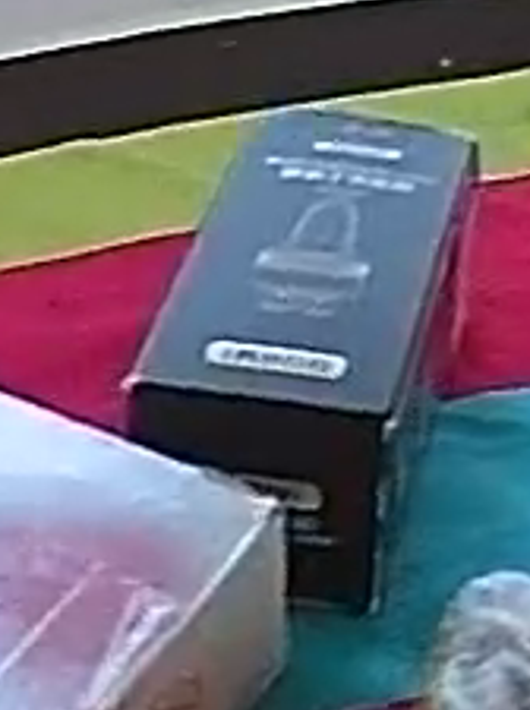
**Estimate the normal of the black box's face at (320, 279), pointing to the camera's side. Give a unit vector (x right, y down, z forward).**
x=0.01, y=-0.80, z=-0.60

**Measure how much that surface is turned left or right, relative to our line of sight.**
Right by 3°

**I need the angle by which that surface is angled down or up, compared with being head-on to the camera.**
Up by 55°

